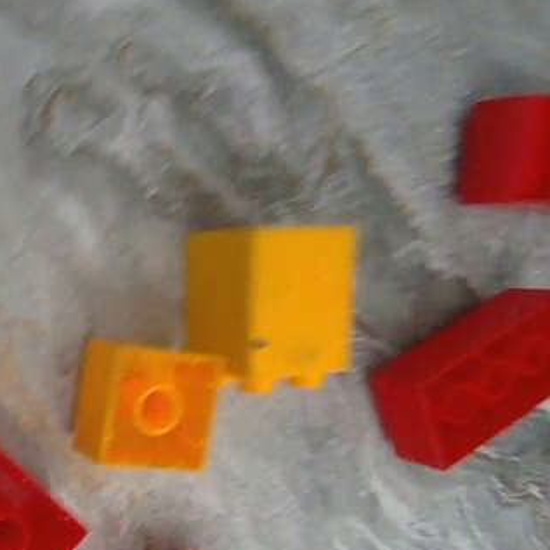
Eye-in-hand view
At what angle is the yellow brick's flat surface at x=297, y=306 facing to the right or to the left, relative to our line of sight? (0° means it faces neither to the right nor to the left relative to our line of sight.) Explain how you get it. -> Normal (right, down, forward): [0.62, 0.03, -0.78]
Result: right by 40°
